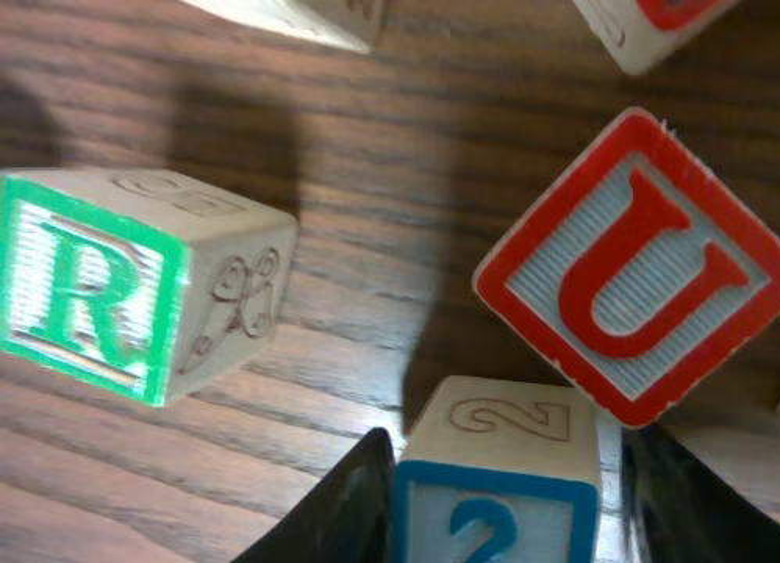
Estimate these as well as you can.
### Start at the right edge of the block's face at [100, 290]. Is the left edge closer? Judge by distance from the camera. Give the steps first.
Normal (right, down, forward): x=-0.30, y=0.21, z=-0.93
Result: no

